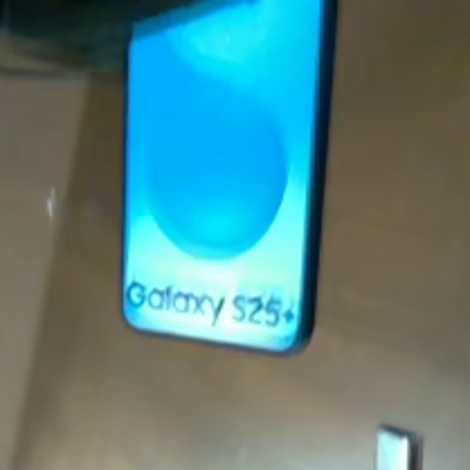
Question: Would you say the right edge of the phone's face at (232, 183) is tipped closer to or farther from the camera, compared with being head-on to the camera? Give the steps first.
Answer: Normal (right, down, forward): [-0.59, 0.00, -0.81]
Result: Closer

